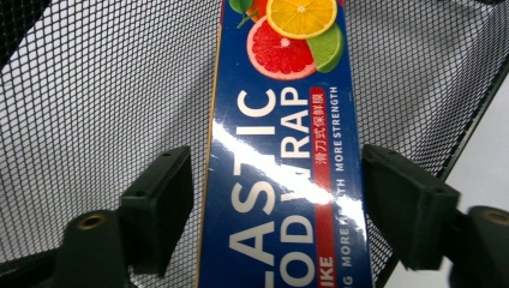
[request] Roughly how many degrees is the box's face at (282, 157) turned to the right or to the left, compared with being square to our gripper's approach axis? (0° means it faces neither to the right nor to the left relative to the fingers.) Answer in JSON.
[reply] {"direction": "left", "degrees": 8}
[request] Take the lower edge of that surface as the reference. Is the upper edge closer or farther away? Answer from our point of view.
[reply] Farther away
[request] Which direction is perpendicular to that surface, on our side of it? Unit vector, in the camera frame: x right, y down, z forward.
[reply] x=-0.10, y=-0.36, z=-0.93
